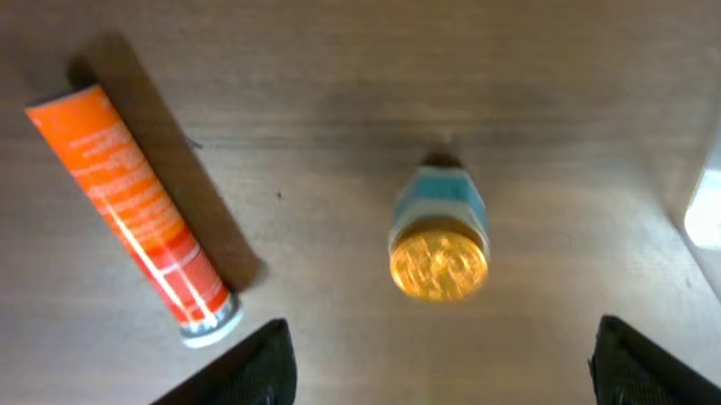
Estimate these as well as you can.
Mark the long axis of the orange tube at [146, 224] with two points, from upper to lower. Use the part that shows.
[61, 96] and [222, 337]
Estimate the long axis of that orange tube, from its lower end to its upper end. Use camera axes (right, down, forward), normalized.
(-0.30, -0.83, -0.48)
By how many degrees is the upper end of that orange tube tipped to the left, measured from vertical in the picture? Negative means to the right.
34
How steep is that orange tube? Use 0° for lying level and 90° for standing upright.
1°
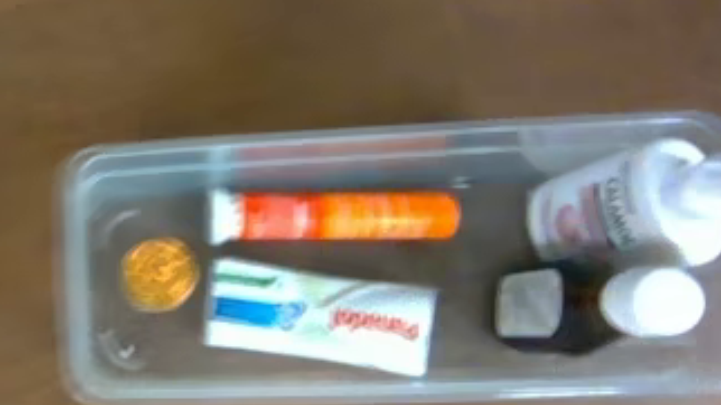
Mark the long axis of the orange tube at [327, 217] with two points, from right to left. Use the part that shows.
[460, 217] and [209, 216]
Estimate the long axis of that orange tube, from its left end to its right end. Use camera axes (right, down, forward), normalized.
(0.96, 0.02, 0.29)
